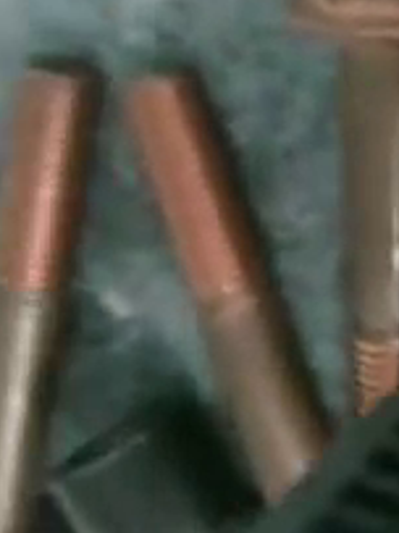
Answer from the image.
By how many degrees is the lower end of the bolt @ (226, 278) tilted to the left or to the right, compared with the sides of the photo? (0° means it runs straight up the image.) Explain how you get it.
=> Ends: lower (301, 487); upper (152, 73)
Result: 20° right
